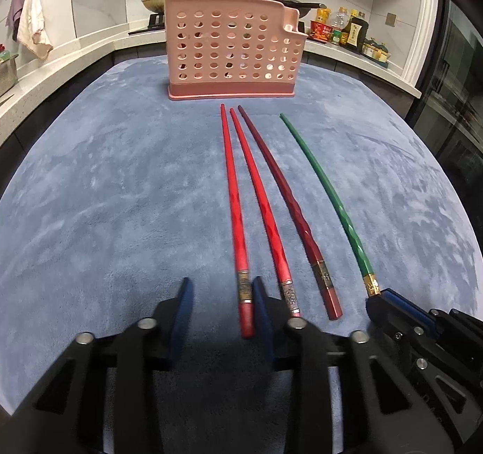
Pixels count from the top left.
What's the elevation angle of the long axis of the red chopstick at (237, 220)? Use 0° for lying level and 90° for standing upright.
0°
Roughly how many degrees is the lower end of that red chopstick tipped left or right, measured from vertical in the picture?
right by 7°
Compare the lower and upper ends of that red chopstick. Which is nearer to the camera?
the lower end
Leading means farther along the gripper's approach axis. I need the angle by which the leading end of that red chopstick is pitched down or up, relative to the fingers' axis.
up by 44°
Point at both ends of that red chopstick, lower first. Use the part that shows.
(248, 338) and (222, 103)
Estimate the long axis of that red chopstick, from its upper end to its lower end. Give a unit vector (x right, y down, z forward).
(0.11, 0.86, -0.50)
